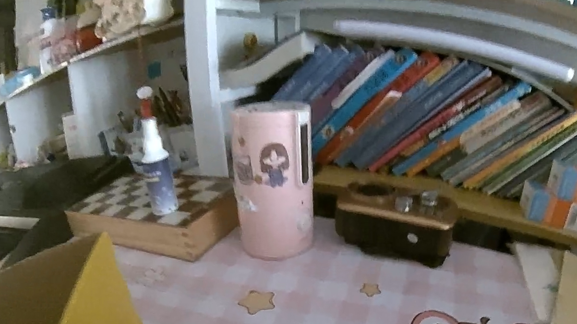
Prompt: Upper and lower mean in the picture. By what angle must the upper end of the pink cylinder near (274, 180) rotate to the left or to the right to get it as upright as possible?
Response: Turn it to the left by 2 deg

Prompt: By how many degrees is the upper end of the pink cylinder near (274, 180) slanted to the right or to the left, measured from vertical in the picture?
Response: To the left by 2 deg

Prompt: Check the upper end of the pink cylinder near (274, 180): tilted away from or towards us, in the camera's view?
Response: Towards us

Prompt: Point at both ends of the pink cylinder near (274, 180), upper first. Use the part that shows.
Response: (273, 102) and (277, 259)

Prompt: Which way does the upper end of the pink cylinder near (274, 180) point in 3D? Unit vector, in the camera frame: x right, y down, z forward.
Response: [-0.02, -0.96, -0.27]

